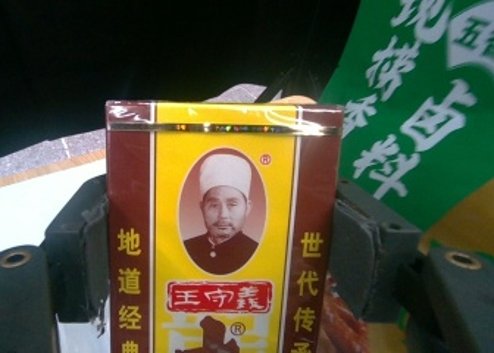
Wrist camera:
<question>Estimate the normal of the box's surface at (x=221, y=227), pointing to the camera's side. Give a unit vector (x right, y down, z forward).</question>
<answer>(0.19, 0.12, -0.97)</answer>
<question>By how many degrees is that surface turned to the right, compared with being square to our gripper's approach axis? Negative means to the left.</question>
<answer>0</answer>
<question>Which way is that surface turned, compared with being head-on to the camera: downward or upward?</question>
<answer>Down.</answer>
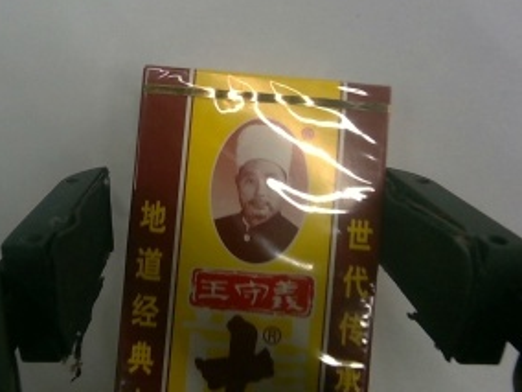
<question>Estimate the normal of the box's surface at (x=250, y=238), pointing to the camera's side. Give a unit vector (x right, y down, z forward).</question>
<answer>(0.13, 0.01, -0.99)</answer>
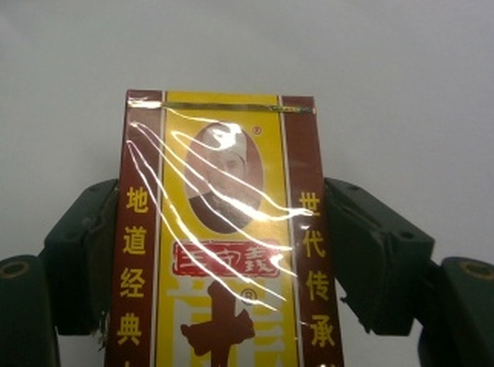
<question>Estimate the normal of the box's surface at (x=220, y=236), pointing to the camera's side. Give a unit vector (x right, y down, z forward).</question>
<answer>(0.18, -0.33, -0.93)</answer>
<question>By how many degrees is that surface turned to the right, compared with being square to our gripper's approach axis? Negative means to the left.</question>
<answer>1</answer>
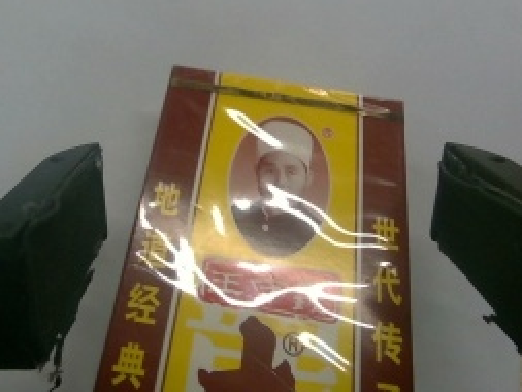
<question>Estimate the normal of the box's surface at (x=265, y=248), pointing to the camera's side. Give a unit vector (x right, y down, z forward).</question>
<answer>(0.13, -0.35, -0.93)</answer>
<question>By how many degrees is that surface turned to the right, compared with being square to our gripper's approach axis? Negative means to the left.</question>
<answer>5</answer>
